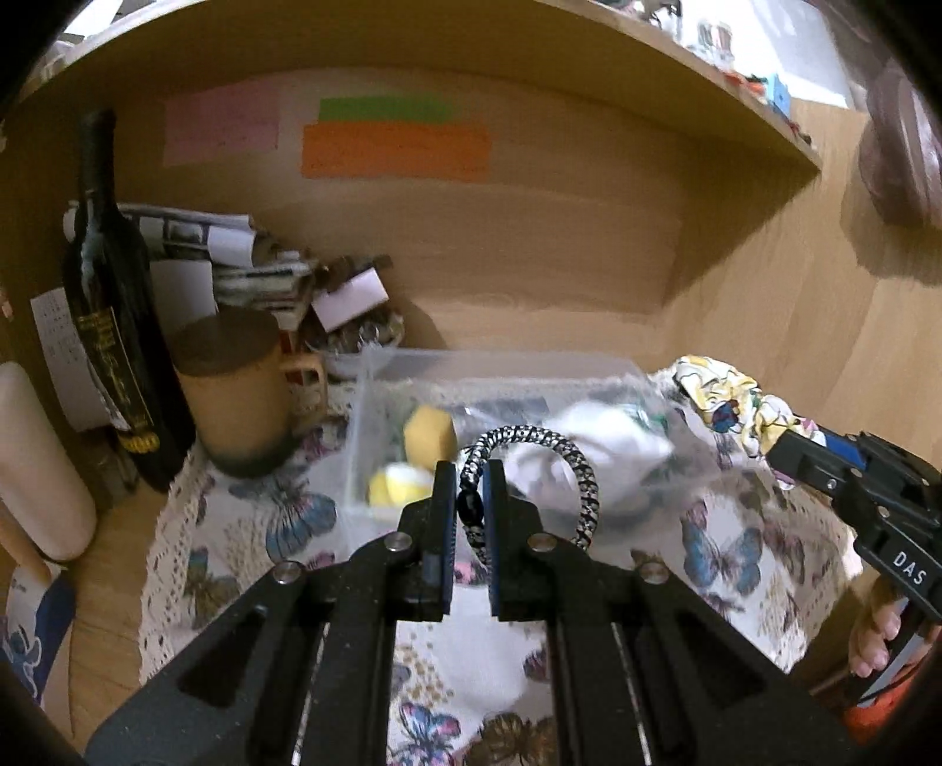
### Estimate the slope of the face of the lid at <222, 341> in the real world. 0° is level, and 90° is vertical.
3°

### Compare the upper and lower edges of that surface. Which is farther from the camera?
upper

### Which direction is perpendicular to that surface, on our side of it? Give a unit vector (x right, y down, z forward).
[0.16, -0.79, -0.59]

